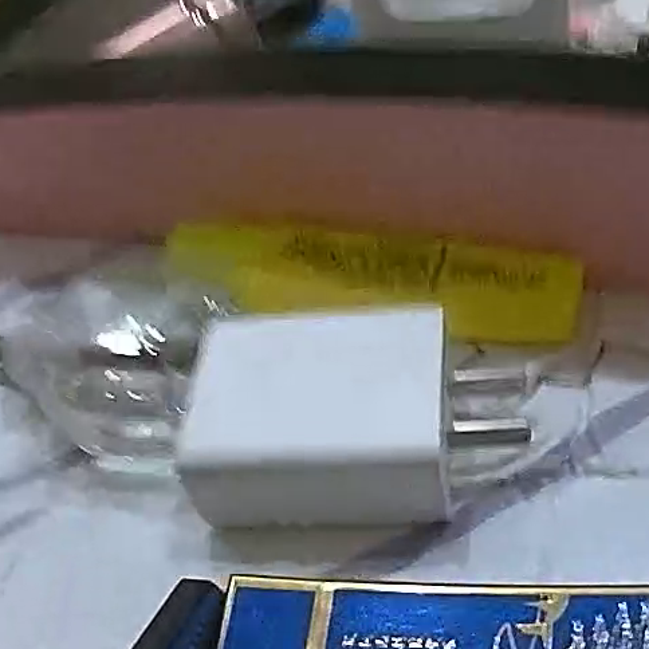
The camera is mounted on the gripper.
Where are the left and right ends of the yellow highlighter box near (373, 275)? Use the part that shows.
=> (164, 251) and (583, 303)
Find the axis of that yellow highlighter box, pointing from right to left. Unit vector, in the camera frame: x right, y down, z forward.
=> [-0.92, -0.13, 0.36]
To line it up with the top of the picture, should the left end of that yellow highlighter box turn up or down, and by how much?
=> Turn it 7° down.
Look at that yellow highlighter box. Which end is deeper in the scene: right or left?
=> The left end.
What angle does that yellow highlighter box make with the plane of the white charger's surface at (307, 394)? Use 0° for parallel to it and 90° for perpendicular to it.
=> 2°.
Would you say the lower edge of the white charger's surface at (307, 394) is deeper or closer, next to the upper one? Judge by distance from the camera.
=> Closer.
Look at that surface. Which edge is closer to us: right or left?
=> The right edge.
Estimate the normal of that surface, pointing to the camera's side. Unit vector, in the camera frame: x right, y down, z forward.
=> [-0.21, -0.68, -0.70]
